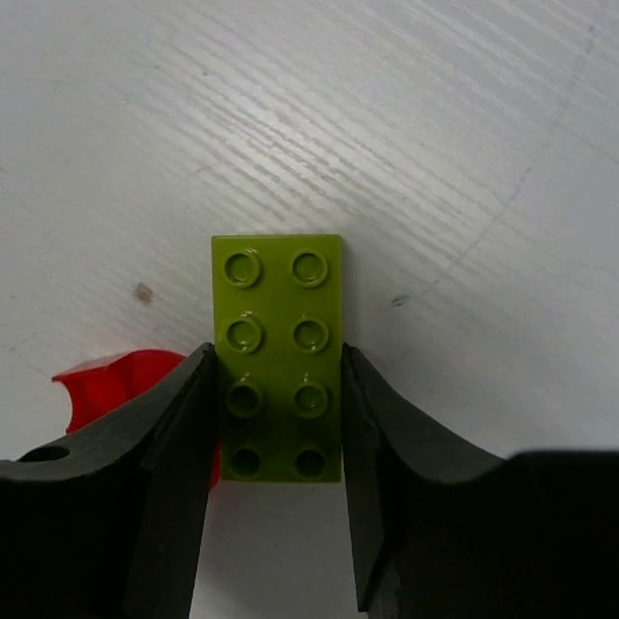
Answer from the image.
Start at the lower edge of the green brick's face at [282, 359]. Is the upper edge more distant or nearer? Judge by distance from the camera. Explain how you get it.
Normal (right, down, forward): [-0.02, 0.09, -1.00]
Result: nearer
